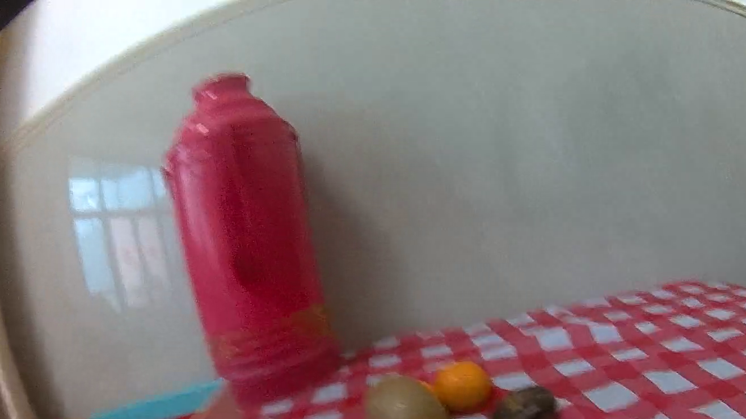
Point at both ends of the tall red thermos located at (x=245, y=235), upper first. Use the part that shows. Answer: (x=222, y=74) and (x=288, y=395)
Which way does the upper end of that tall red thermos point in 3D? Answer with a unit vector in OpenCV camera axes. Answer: (-0.19, -0.98, 0.03)
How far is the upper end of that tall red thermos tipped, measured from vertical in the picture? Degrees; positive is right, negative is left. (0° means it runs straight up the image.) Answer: -12
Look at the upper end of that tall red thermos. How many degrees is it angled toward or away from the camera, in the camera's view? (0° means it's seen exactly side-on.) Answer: Away from the camera by 3 degrees
